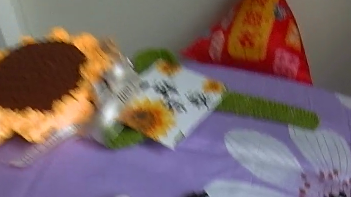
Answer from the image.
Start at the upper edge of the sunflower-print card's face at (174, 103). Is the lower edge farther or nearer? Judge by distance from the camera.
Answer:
nearer
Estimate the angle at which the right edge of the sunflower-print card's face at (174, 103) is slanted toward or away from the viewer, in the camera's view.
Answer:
2° away from the viewer
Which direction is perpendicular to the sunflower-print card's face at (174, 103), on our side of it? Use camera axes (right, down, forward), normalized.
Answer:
[0.03, -0.75, -0.66]
